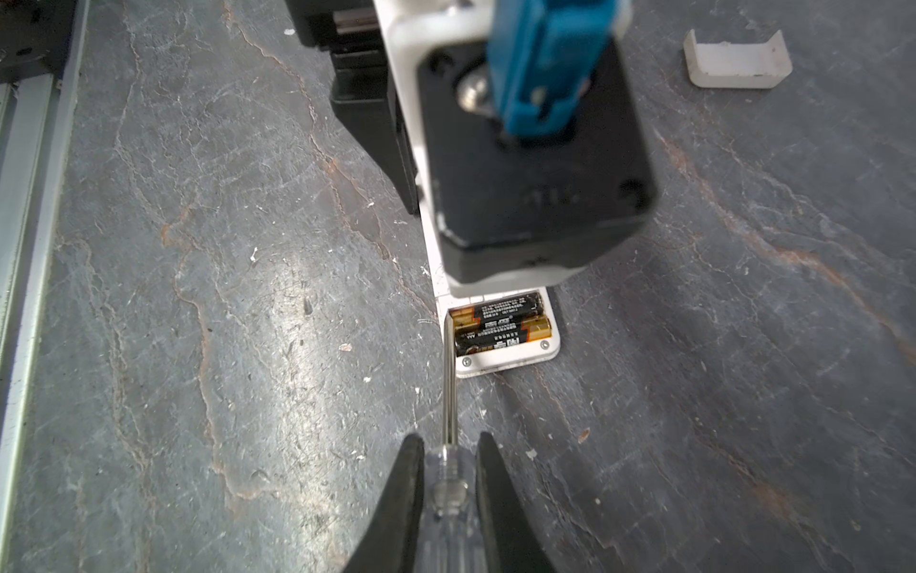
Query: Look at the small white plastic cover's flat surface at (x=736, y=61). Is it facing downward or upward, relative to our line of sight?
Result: up
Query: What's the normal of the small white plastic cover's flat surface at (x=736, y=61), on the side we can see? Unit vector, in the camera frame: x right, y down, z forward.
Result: [-0.02, -0.41, -0.91]
